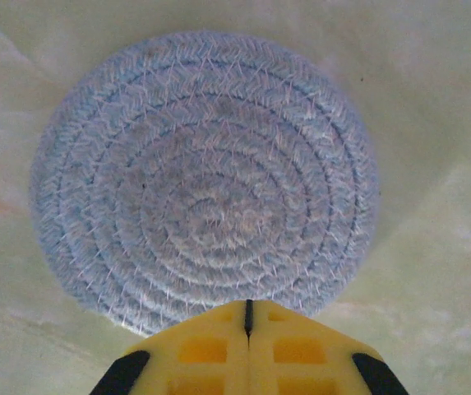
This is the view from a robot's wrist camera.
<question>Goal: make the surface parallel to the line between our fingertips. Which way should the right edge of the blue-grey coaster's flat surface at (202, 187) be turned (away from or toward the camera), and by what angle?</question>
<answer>turn it toward the camera by 5°</answer>
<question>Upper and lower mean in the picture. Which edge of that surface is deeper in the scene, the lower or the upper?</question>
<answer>lower</answer>
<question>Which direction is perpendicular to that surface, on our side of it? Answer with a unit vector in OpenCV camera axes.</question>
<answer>(0.03, 0.30, -0.95)</answer>
